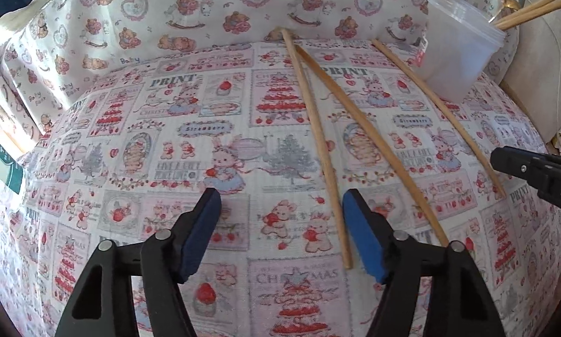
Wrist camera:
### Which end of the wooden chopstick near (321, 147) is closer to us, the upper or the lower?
Lower.

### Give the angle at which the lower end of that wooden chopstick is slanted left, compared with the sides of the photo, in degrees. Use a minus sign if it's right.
-15

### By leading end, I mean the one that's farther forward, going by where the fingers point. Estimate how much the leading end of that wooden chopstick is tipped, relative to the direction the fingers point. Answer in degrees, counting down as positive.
-38

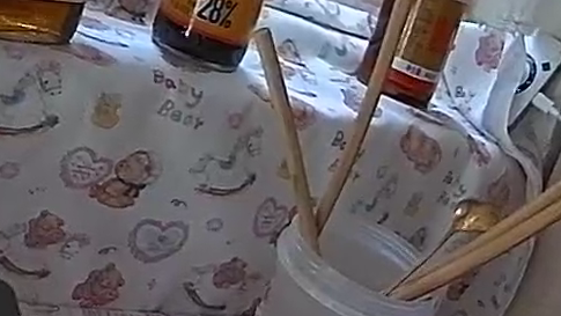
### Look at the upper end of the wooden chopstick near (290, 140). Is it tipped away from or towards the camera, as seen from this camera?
Towards.

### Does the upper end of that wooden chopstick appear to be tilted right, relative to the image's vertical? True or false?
False.

